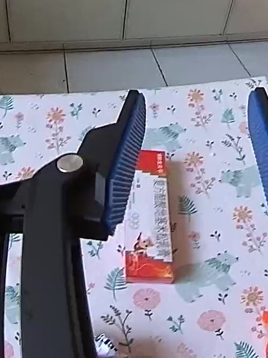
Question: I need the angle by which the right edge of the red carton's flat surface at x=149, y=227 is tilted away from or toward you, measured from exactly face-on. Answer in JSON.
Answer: {"direction": "away", "degrees": 7}

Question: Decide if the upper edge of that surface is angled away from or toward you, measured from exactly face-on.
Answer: away

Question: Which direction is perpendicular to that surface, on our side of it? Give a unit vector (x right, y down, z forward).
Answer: [0.08, -0.50, -0.86]

